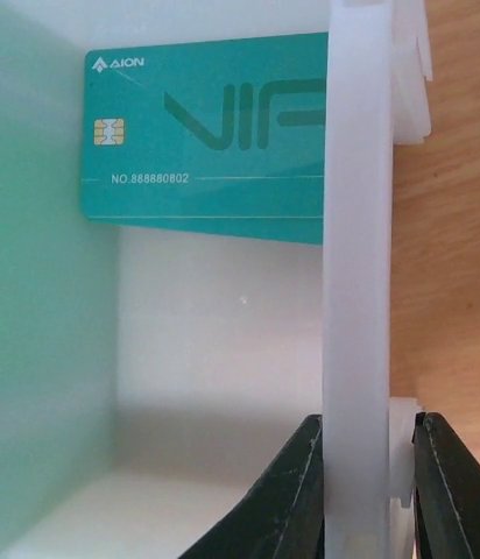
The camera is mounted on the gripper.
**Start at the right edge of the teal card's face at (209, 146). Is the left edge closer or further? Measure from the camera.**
Further

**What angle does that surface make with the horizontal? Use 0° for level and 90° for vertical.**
3 degrees

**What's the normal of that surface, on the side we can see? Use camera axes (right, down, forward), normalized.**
[-0.44, 0.06, -0.90]

